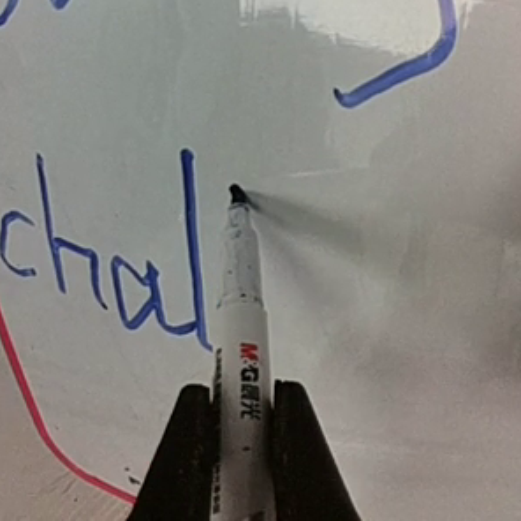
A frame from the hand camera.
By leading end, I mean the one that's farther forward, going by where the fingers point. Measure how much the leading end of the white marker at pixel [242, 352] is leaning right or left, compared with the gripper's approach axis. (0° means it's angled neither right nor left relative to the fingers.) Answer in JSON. {"direction": "none", "degrees": 0}
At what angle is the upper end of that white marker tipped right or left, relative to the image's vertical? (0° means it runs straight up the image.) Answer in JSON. {"direction": "none", "degrees": 0}
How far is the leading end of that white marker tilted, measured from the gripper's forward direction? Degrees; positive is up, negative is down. 0
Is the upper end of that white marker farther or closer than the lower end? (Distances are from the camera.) farther
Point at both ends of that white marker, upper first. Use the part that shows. [241, 185] and [243, 520]
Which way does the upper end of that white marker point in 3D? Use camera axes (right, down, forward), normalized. [-0.03, -0.66, 0.75]
